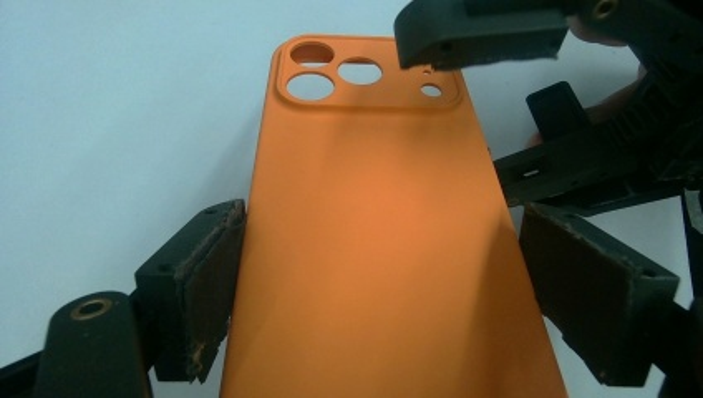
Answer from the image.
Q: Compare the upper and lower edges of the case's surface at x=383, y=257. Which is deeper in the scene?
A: The upper edge.
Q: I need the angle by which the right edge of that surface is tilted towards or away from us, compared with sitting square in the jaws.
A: Away from us by 3 degrees.
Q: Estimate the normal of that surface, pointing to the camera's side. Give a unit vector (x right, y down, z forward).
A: x=0.06, y=-0.55, z=-0.83
